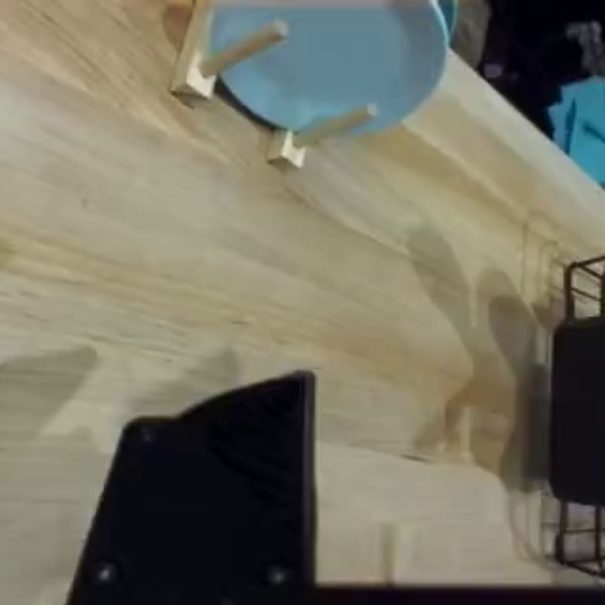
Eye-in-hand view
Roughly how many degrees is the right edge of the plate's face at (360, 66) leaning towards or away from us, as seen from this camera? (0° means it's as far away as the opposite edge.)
2° towards
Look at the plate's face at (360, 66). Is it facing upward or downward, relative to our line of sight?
Down
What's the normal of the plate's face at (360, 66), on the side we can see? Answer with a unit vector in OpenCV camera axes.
(-0.07, 0.90, -0.43)
